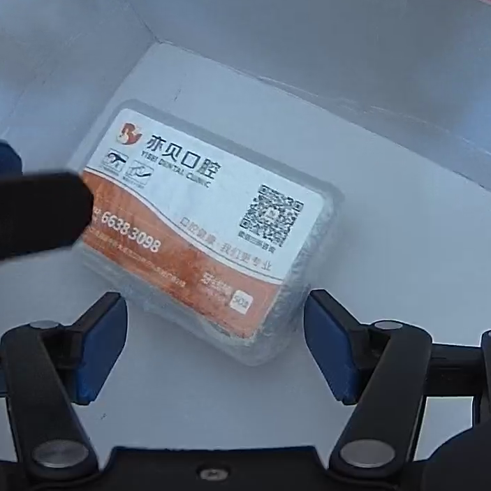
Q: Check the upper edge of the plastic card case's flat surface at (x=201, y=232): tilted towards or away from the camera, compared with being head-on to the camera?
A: Away
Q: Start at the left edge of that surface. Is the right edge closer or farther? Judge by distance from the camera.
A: Closer
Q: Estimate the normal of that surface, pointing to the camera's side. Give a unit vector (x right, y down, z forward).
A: (-0.19, -0.21, -0.96)
